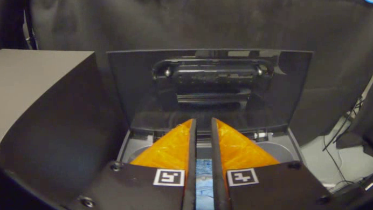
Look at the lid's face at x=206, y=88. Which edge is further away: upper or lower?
lower

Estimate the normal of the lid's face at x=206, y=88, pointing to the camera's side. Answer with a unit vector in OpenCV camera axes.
[-0.07, 0.67, -0.74]

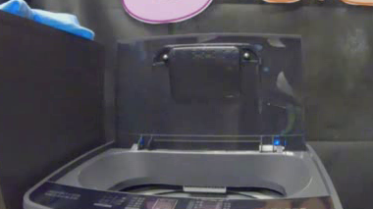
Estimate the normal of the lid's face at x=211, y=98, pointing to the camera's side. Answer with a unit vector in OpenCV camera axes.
[-0.23, 0.02, -0.97]

